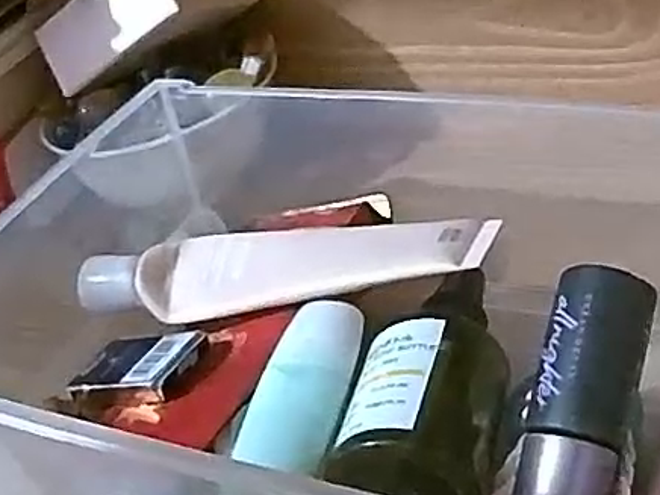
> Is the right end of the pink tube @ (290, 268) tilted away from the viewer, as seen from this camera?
no
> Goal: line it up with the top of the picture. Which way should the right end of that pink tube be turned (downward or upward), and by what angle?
turn it down by 8°
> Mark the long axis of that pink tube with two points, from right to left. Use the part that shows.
(505, 239) and (75, 298)
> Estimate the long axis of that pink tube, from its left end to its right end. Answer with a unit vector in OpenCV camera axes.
(0.89, -0.13, -0.43)
